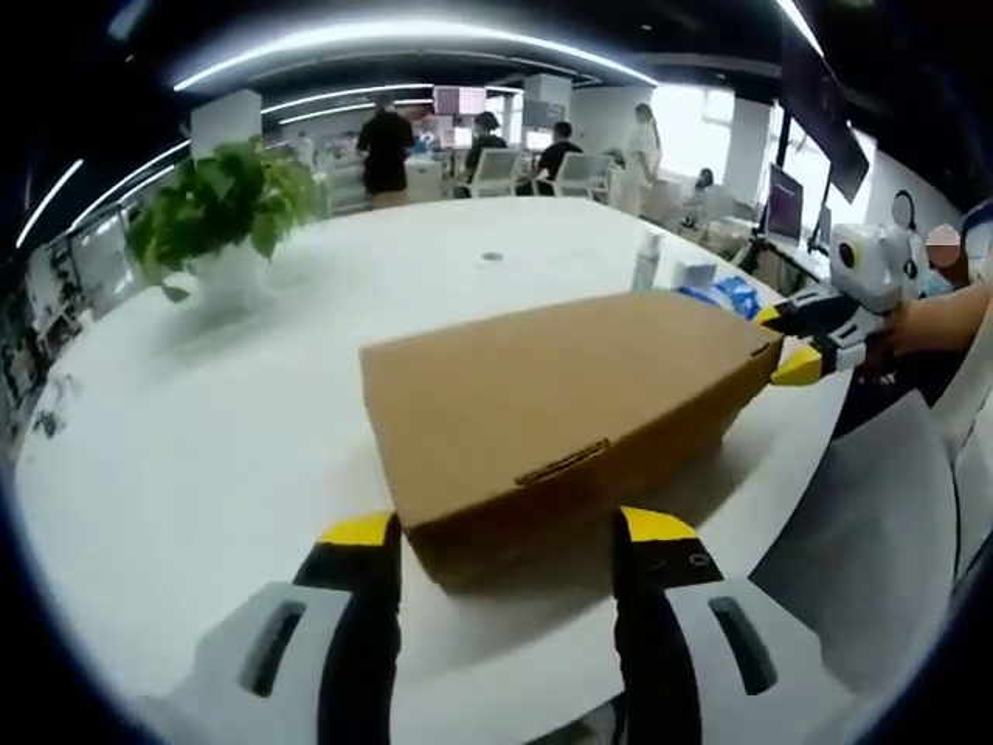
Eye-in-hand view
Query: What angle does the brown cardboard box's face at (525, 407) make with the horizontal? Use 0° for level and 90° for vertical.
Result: 12 deg
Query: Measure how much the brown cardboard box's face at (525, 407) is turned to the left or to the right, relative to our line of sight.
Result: left by 4 deg
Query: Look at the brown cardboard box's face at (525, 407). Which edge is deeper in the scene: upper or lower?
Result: upper
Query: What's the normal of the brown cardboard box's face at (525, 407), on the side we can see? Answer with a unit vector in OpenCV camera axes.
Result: (-0.09, -0.85, -0.52)
